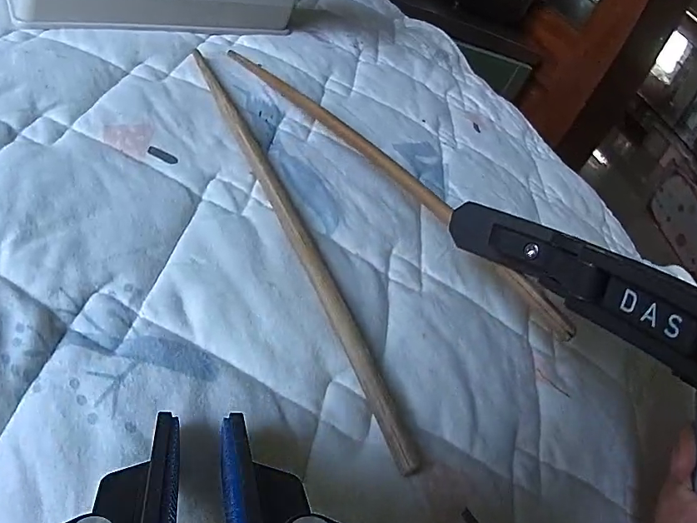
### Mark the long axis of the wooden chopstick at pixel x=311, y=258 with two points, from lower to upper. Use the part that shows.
x=413, y=473 and x=192, y=52

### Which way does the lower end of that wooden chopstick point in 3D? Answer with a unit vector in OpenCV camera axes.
x=0.43, y=0.76, z=-0.49

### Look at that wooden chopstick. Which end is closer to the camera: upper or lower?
Lower.

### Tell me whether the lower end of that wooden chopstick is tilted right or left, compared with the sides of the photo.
Right.

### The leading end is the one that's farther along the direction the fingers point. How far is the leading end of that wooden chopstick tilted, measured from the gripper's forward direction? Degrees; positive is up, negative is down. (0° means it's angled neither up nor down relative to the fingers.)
41

